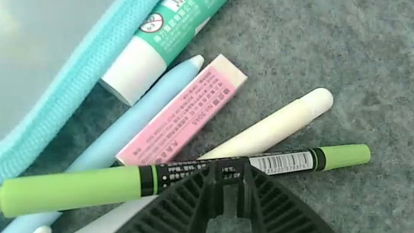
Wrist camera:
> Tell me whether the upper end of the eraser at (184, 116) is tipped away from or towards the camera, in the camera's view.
Away.
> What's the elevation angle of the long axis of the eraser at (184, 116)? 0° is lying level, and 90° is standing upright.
2 degrees.
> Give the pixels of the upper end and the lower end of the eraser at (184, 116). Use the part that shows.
(235, 64) and (130, 170)
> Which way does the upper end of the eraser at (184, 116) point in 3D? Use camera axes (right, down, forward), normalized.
x=0.67, y=-0.71, z=0.23
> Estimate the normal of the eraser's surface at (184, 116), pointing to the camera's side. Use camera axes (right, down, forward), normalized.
x=0.12, y=-0.20, z=-0.97
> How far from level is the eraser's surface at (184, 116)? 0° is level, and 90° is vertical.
3 degrees.
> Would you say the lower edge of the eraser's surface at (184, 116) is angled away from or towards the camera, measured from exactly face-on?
Towards.
